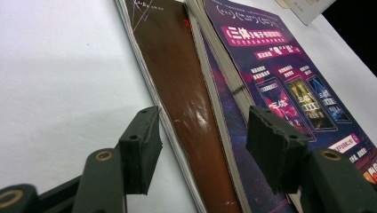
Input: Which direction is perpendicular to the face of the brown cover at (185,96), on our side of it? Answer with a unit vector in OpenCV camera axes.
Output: [0.48, -0.48, -0.73]
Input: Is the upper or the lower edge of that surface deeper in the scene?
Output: Upper
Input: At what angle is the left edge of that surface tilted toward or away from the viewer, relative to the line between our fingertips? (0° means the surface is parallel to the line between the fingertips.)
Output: 29° toward
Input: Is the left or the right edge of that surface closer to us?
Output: Left
